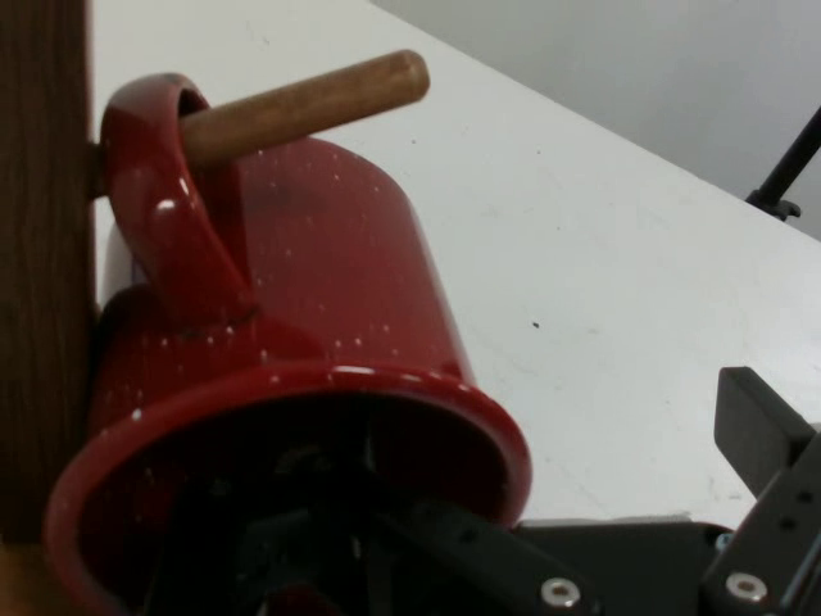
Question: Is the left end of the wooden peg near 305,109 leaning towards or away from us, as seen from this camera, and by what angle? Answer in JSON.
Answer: {"direction": "away", "degrees": 7}

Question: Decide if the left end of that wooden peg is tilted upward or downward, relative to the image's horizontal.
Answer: down

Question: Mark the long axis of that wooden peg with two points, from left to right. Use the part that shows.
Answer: 183,149 and 426,68

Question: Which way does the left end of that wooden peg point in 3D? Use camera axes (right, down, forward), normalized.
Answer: (-0.95, 0.30, 0.08)

